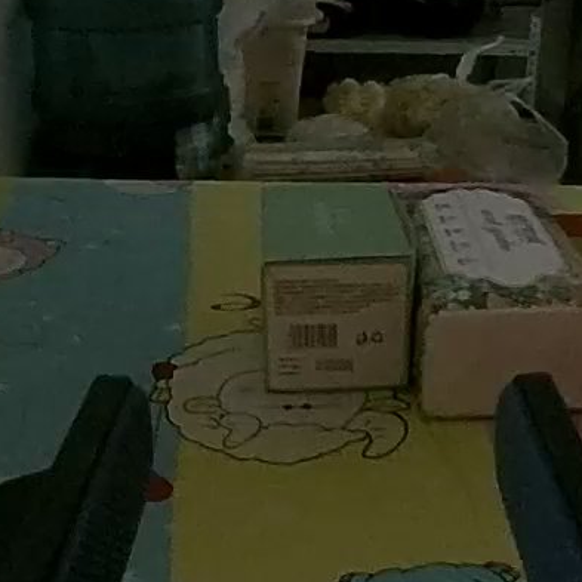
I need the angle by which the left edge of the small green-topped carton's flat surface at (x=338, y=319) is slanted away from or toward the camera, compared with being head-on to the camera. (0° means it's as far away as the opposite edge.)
4 degrees toward the camera.
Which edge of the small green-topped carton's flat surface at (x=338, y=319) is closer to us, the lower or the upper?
The upper edge.
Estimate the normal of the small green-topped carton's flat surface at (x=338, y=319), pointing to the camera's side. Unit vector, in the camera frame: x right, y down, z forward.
x=0.01, y=0.41, z=-0.91
